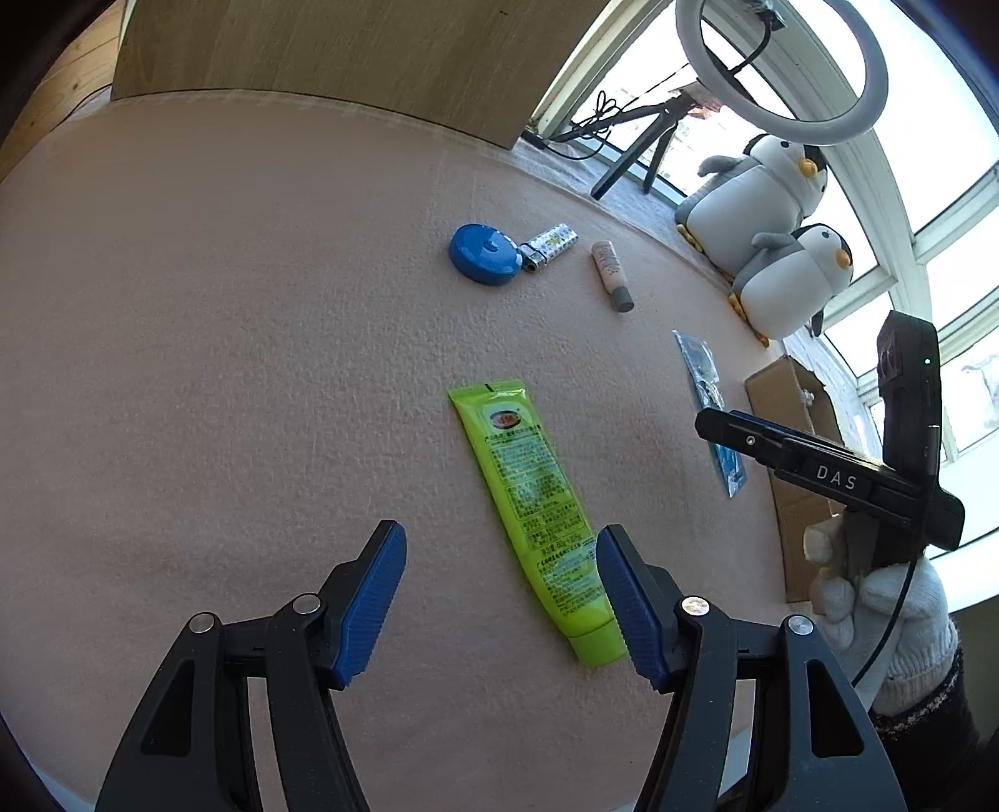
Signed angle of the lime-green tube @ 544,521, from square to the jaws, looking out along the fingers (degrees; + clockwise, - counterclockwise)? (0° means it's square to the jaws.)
-26

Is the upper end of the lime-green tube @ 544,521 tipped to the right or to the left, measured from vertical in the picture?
left

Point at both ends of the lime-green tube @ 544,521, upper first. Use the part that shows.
482,376 and 605,664

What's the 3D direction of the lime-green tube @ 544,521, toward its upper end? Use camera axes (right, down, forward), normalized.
(-0.37, -0.85, 0.39)

